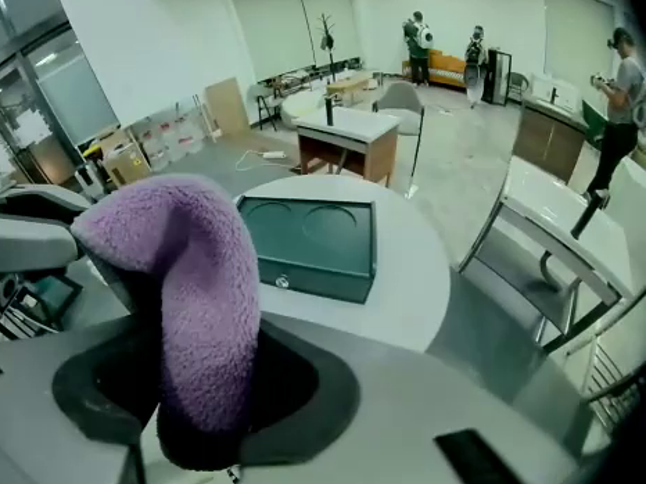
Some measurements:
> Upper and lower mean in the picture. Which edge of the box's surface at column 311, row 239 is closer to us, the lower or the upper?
lower
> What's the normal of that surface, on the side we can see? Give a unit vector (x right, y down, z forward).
(0.01, -0.65, -0.76)
